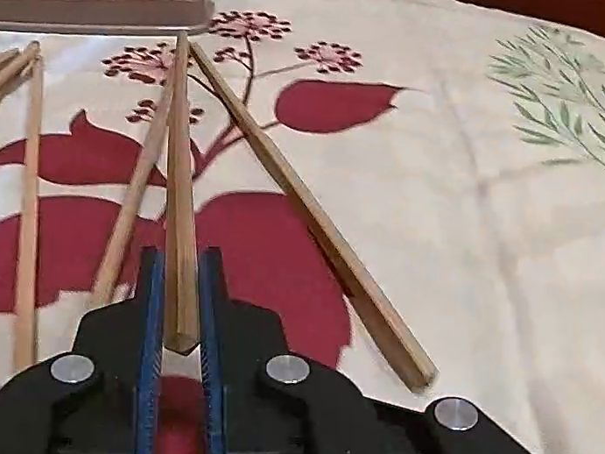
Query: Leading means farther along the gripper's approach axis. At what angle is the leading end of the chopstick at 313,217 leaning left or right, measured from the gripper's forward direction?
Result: 16 degrees left.
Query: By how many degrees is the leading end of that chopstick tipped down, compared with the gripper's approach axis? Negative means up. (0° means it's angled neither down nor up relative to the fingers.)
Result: -18
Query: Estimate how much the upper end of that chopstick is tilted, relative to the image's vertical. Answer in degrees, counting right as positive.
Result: -35
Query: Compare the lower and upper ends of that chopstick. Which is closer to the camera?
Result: The lower end.
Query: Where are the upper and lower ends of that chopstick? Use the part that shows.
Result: 194,50 and 426,385
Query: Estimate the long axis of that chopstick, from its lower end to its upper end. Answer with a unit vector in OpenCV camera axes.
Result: x=-0.43, y=-0.65, z=0.63
